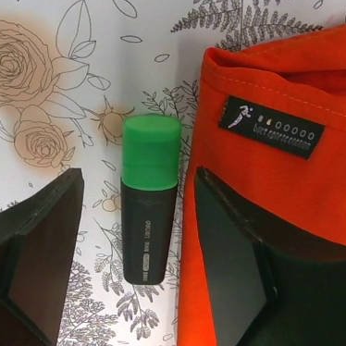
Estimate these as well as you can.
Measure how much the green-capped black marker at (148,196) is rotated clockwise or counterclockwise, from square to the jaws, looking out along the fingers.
Clockwise by 3°.
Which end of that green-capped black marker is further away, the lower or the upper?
The lower end.
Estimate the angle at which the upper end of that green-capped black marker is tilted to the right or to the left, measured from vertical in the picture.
To the right by 4°.
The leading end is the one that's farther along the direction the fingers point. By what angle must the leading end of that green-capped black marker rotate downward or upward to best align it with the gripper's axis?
Turn it downward by 70°.
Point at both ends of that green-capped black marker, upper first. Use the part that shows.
(154,114) and (142,284)
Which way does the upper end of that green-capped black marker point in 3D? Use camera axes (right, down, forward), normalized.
(0.09, -0.79, -0.60)
